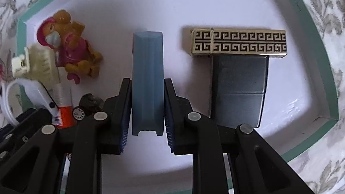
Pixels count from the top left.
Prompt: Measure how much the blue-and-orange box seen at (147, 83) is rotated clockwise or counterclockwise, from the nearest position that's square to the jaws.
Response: 2 deg clockwise

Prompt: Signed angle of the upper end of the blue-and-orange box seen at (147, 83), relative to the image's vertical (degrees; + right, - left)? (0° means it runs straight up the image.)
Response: 2

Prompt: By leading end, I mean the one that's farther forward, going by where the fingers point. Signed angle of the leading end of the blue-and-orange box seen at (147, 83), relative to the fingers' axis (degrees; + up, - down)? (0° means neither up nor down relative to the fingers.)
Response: 59

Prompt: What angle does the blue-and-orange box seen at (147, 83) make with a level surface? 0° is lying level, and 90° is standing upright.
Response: 2 deg

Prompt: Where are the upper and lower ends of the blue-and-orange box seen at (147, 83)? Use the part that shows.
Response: (149, 31) and (145, 136)

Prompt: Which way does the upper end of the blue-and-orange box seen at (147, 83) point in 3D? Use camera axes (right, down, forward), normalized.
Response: (0.02, -1.00, -0.05)

